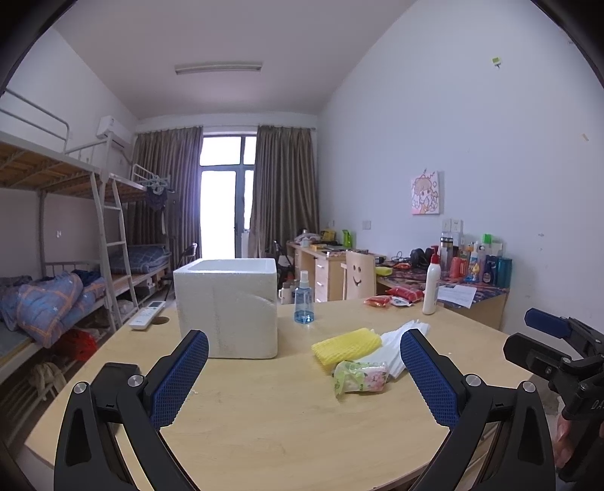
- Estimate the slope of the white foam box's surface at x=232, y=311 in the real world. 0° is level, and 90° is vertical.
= 90°.
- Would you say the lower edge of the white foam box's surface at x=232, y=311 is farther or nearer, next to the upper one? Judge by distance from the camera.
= Farther.
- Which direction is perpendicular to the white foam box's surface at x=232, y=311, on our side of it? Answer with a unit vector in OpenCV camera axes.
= (0.16, 0.08, -0.98)
